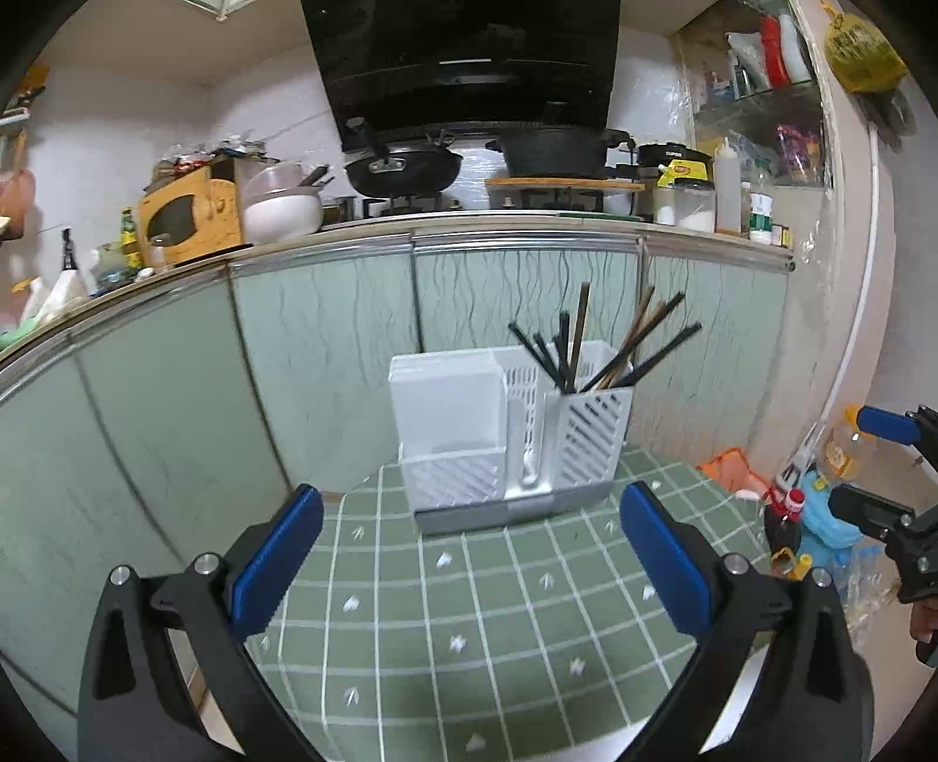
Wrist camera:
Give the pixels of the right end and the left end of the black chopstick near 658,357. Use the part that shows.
700,322 and 614,392

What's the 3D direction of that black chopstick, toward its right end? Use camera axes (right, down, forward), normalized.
x=0.45, y=-0.54, z=-0.71

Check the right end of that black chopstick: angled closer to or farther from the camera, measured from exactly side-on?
closer

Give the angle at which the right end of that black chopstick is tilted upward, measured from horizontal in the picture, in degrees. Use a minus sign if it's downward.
39

